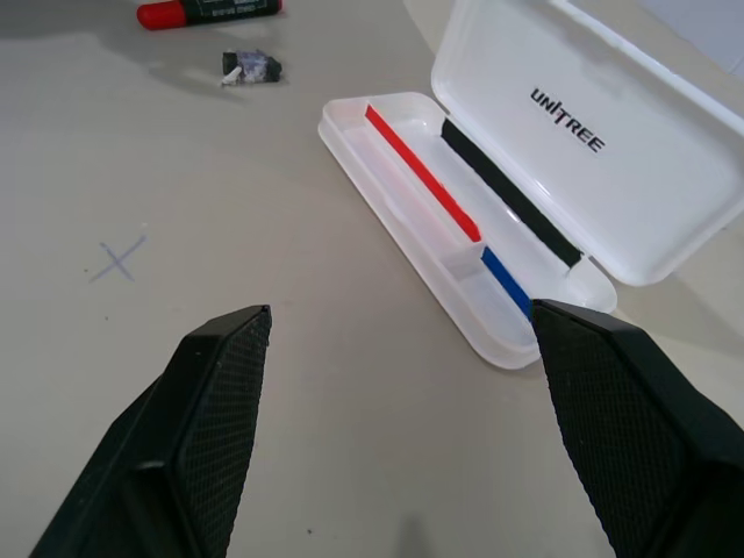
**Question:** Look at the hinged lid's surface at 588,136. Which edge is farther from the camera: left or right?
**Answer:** the left edge

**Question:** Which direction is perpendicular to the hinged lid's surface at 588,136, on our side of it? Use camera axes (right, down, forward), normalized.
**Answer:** (-0.84, 0.29, -0.46)

